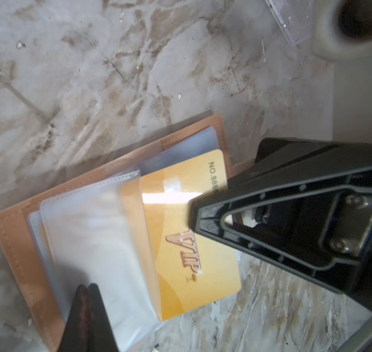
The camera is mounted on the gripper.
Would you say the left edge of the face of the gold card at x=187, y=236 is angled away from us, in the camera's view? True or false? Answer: false
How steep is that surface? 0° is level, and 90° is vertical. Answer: 21 degrees
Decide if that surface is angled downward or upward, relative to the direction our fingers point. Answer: up
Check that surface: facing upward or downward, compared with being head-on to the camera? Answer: down
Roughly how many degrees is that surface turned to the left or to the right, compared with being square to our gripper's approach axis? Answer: right by 3 degrees
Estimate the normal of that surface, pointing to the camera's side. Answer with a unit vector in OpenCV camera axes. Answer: x=0.49, y=0.10, z=-0.87
